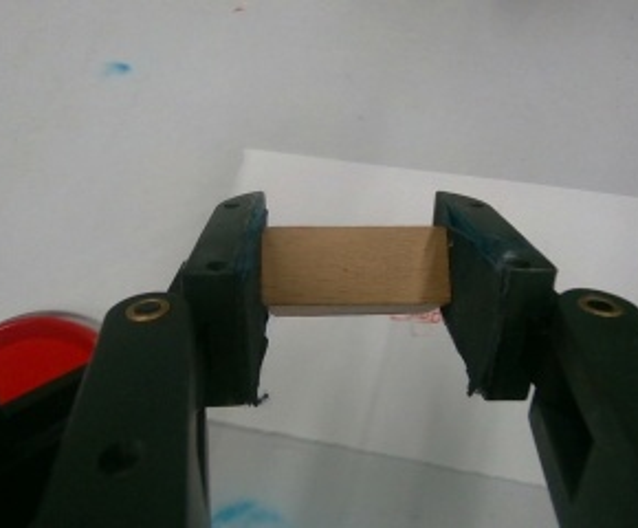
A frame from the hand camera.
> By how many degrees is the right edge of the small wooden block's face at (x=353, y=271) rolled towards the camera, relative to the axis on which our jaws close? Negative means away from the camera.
-2
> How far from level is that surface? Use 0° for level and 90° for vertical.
9 deg
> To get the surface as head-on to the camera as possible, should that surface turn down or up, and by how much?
Turn it down by 14 deg
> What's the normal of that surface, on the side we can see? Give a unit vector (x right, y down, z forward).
(0.03, -0.26, -0.97)
